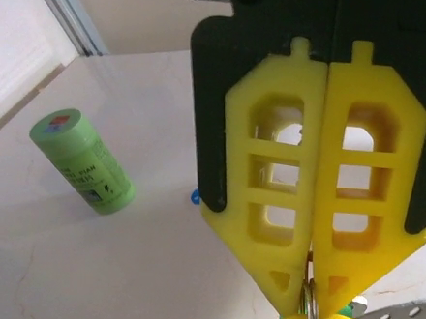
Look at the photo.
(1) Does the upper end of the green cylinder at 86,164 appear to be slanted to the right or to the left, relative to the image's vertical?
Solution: left
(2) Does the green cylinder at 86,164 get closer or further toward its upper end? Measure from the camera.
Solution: closer
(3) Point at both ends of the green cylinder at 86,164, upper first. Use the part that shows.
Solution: 46,116 and 122,207
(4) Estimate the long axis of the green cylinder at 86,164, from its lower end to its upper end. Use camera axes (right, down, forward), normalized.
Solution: (-0.35, -0.73, -0.58)
